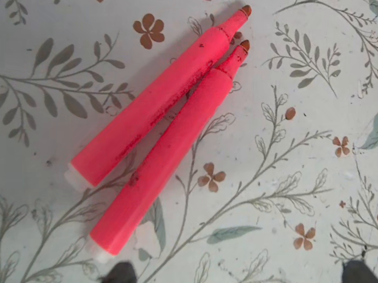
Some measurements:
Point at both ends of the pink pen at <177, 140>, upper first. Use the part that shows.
<247, 41> and <95, 255>

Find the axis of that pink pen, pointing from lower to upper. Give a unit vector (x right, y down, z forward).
[0.58, -0.80, 0.15]

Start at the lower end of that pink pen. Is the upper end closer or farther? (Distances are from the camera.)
farther

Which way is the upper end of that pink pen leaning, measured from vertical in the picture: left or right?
right

